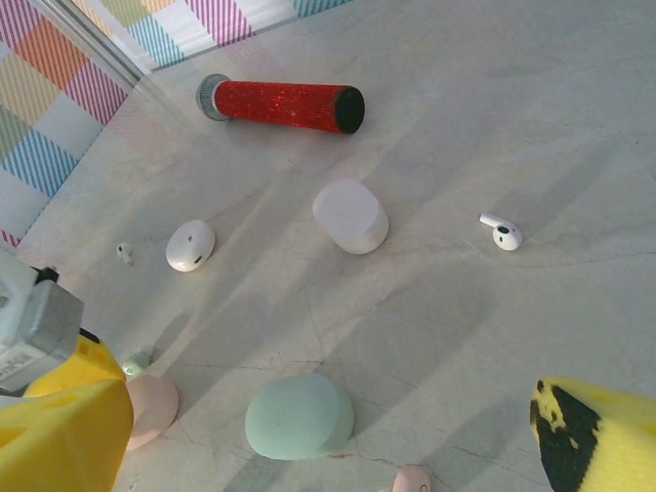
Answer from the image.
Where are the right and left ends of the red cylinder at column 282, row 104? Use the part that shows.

column 364, row 110 and column 196, row 97

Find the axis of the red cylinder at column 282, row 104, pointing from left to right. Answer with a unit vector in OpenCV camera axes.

x=0.71, y=0.28, z=-0.64

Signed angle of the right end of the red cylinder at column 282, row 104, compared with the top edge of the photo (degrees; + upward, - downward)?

-4

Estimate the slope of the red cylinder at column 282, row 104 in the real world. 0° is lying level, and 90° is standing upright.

2 deg.

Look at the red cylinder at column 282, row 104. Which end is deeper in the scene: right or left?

Left.

